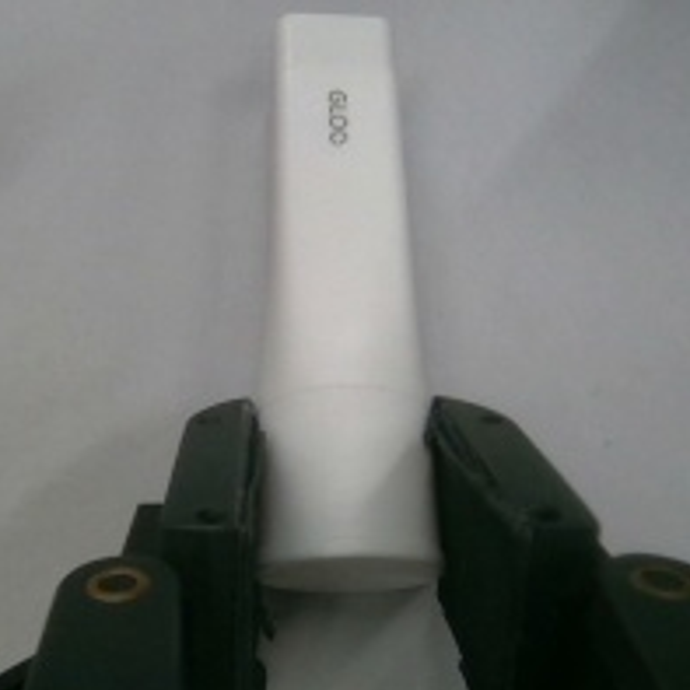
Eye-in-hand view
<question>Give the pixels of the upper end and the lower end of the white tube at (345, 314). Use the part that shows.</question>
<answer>(341, 11) and (348, 590)</answer>
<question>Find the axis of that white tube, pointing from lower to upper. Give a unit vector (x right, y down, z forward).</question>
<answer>(-0.01, -0.87, 0.49)</answer>
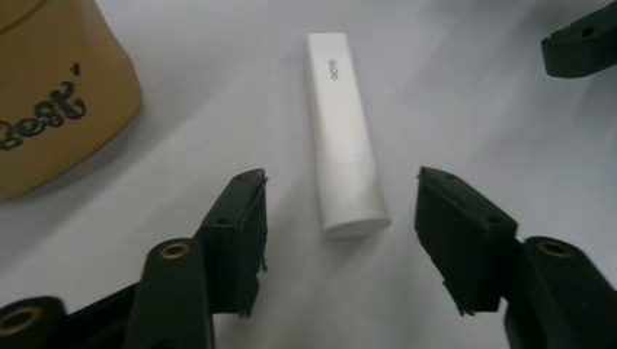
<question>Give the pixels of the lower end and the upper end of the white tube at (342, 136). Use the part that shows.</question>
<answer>(358, 236) and (323, 31)</answer>
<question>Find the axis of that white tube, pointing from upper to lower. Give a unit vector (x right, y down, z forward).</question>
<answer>(0.10, 0.90, -0.42)</answer>
